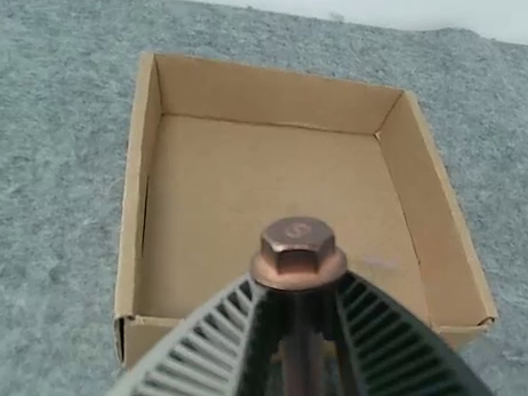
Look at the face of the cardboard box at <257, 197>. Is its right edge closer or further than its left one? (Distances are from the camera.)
further
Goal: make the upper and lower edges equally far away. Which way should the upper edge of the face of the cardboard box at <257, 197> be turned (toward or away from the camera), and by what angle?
turn it toward the camera by 42 deg
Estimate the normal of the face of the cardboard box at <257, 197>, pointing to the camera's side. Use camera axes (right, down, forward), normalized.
[0.14, -0.66, -0.74]
